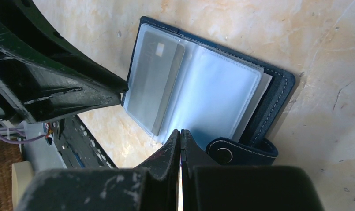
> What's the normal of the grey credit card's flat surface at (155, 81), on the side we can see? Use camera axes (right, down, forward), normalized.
(-0.69, 0.06, -0.72)
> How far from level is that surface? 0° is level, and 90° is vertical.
1 deg
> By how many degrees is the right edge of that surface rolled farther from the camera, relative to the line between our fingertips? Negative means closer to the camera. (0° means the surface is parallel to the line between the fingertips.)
-41
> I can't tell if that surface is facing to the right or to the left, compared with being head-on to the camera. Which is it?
Left
